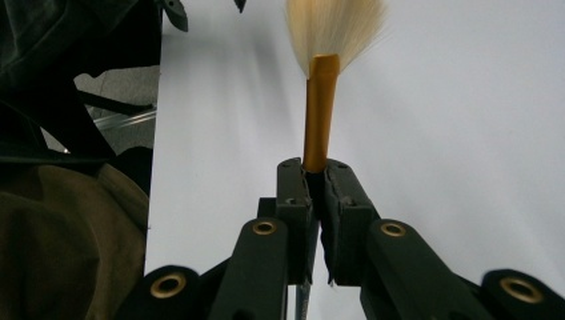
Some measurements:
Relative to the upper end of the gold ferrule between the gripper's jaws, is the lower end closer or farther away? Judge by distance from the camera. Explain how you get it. Ends: lower (315, 173); upper (323, 54)
Axis, upper to lower (right, down, forward): (0.01, 0.81, 0.58)
Result: Farther away
